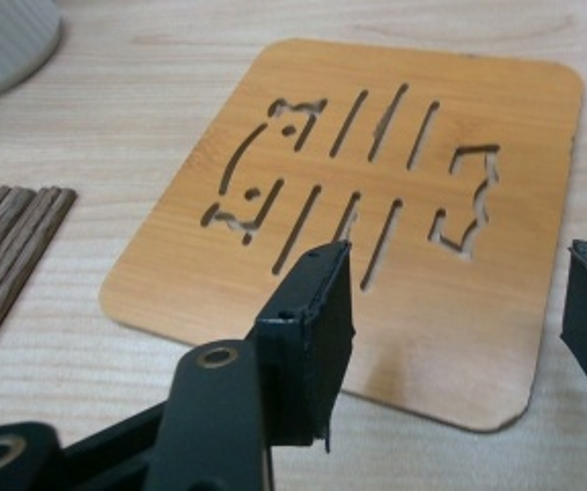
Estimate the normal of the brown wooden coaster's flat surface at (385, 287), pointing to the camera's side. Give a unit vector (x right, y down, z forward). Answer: (-0.35, -0.49, -0.80)
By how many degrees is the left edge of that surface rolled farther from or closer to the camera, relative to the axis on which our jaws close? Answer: Farther by 7 deg.
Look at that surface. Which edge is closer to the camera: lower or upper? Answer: Lower.
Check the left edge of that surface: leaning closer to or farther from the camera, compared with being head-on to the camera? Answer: Farther.
